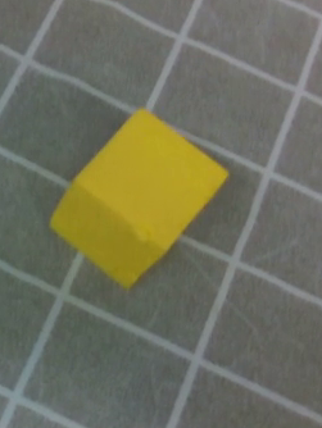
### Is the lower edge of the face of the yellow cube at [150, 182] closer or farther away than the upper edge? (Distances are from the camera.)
Closer.

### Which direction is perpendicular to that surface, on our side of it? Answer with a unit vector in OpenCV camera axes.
[0.35, -0.42, -0.84]

